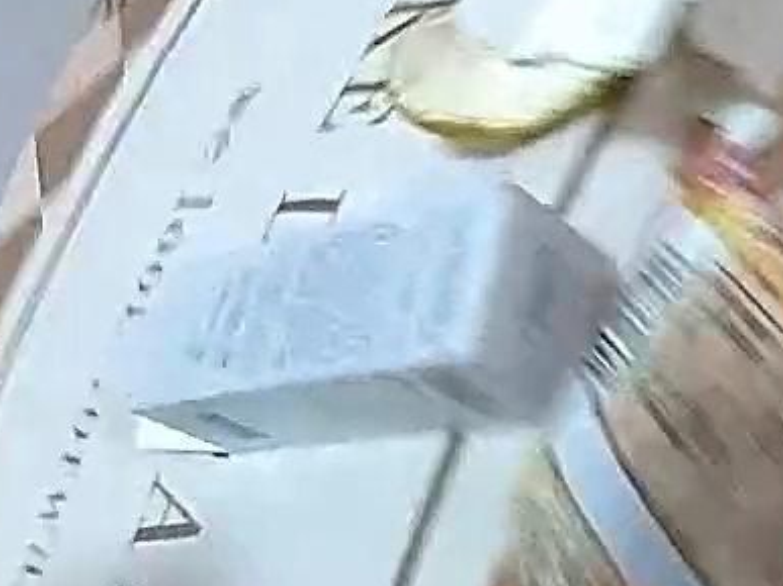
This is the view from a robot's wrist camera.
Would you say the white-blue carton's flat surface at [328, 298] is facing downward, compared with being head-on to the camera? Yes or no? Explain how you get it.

Normal (right, down, forward): [-0.65, -0.43, -0.63]
Result: No

